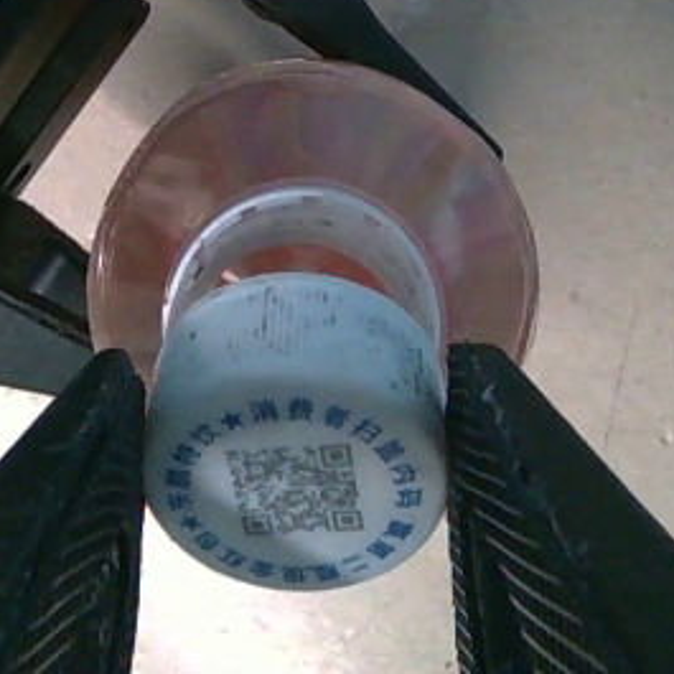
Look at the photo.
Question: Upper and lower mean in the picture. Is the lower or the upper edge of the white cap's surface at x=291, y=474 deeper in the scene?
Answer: Lower.

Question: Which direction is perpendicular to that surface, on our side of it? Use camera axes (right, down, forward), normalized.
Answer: (0.03, 0.61, -0.79)

